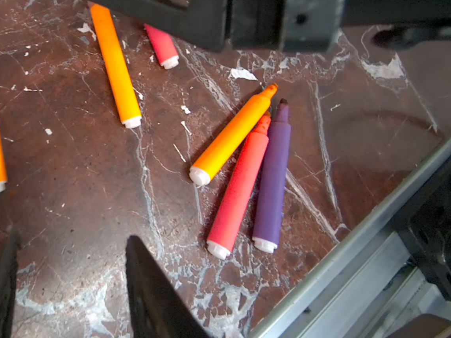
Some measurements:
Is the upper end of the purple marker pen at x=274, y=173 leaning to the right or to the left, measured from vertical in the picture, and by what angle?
right by 8 degrees
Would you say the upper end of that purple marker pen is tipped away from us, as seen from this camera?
yes
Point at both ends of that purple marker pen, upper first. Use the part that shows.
x=284, y=99 and x=263, y=251
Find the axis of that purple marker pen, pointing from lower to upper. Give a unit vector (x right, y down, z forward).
[0.23, -0.92, 0.32]
